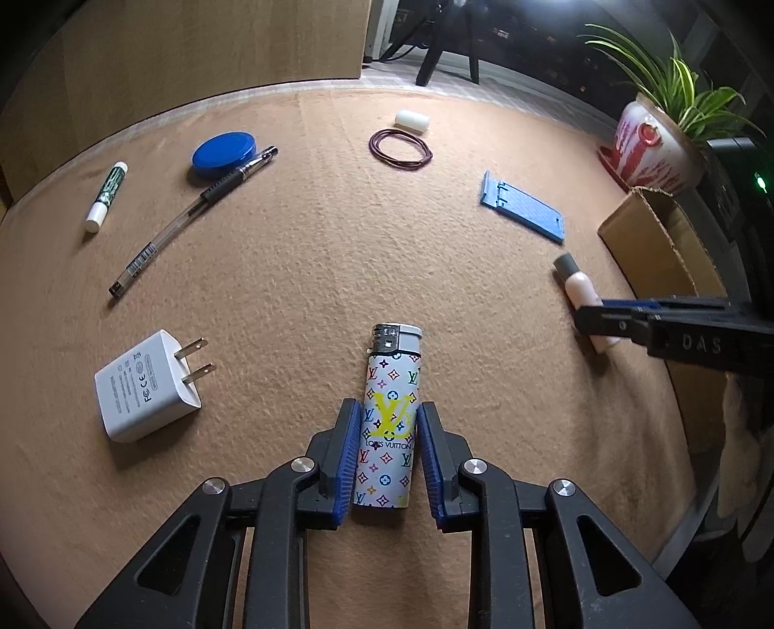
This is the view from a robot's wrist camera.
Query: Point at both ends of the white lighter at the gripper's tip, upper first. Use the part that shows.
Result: [396, 322] and [382, 509]
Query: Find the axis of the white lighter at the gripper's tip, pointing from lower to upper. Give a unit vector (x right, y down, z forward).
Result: x=0.07, y=-0.89, z=0.45
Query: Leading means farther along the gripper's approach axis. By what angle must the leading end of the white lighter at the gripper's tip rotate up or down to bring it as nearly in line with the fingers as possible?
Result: Turn it down by 51 deg
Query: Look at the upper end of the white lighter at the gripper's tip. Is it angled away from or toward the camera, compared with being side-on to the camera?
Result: Away
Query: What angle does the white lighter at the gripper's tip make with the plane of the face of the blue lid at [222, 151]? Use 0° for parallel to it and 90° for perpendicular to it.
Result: 1 deg
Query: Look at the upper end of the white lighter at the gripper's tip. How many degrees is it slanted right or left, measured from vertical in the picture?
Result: Right by 4 deg
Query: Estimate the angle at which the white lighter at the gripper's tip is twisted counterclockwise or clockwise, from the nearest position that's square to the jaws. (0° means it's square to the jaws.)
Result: Clockwise by 5 deg
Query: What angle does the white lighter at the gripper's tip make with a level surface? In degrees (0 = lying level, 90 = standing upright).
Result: 0 deg
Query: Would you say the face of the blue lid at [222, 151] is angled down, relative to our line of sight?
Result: No
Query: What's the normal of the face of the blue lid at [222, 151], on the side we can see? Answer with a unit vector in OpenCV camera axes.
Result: x=0.20, y=-0.41, z=-0.89
